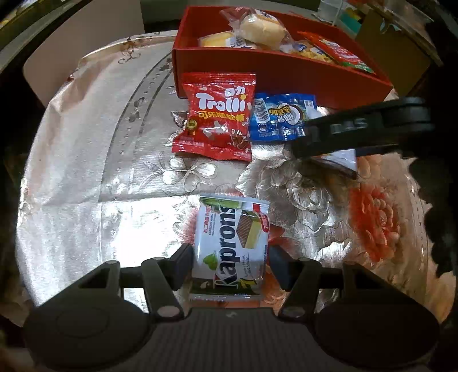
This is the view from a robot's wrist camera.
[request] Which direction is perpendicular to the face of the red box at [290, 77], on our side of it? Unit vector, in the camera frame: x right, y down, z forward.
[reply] [0.07, 0.90, -0.43]
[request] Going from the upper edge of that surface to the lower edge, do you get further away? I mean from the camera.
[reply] yep
